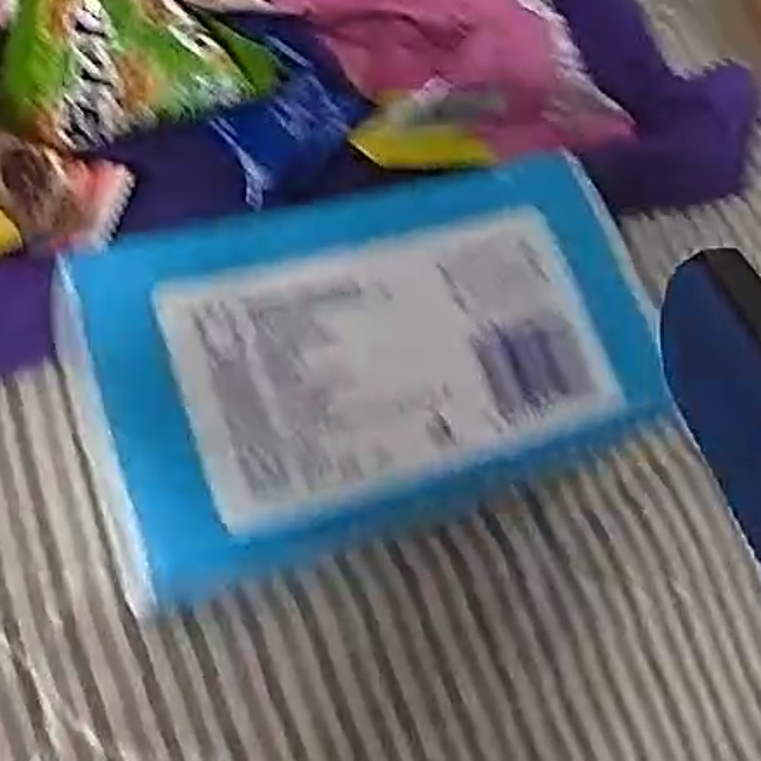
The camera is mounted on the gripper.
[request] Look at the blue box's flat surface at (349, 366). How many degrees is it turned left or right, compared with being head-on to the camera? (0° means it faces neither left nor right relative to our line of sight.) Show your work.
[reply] Normal (right, down, forward): x=0.29, y=-0.32, z=-0.90
Result: Right by 16°.
